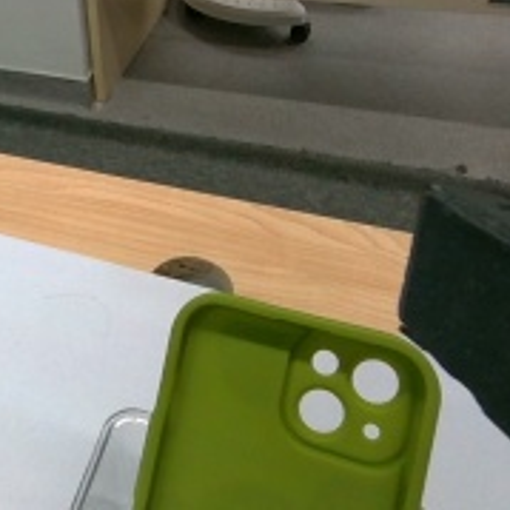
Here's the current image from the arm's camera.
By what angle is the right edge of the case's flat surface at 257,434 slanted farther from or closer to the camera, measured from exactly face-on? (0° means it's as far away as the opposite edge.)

closer to the camera by 1°

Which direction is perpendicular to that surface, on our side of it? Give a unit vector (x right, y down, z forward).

(-0.02, -0.01, -1.00)

